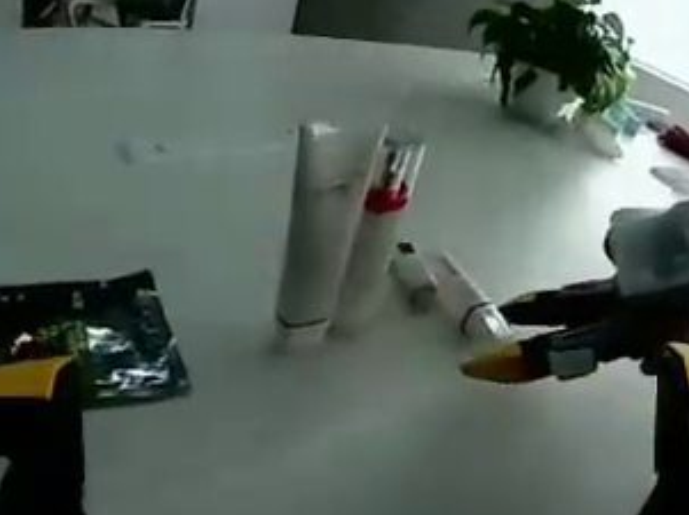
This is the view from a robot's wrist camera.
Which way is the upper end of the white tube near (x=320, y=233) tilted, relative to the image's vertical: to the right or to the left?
To the right
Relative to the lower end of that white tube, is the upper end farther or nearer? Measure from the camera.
Nearer
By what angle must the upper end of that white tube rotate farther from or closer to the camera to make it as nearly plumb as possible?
Turn it closer to the camera by 2 degrees
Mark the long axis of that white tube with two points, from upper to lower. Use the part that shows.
(x=343, y=122) and (x=298, y=344)
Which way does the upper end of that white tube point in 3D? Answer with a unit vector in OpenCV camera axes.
(0.19, -0.80, -0.57)
